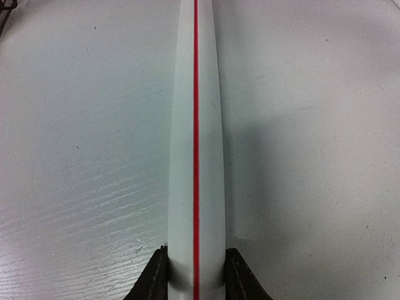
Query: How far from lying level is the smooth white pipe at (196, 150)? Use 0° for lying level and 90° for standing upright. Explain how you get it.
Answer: Ends: upper (196, 0); lower (195, 299)
Axis, lower to upper (right, down, forward): x=0.00, y=-0.94, z=0.35
Up: x=0.01, y=-0.33, z=-0.94
Result: 1°
